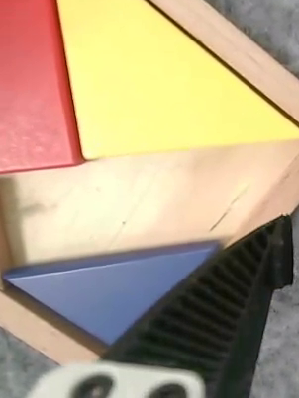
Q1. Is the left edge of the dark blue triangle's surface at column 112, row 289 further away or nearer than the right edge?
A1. further away

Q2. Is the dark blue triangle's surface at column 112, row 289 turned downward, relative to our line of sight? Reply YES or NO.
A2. YES

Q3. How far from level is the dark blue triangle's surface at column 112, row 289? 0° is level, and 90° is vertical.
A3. 2°

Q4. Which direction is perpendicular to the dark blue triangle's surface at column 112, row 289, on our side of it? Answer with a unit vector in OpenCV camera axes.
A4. [-0.26, 0.23, -0.94]

